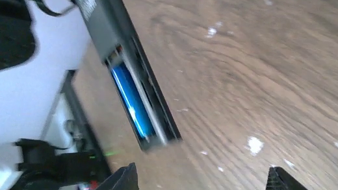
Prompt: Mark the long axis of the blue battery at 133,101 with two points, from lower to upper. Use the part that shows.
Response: 148,137 and 117,65

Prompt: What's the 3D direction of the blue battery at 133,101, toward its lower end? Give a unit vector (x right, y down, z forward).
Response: x=0.40, y=0.89, z=-0.20

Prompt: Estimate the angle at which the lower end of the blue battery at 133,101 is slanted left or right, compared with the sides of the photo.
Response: Right by 23°.

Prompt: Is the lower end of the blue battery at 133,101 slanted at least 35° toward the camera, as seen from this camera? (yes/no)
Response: No.

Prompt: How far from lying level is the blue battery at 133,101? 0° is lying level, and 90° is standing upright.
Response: 15°.

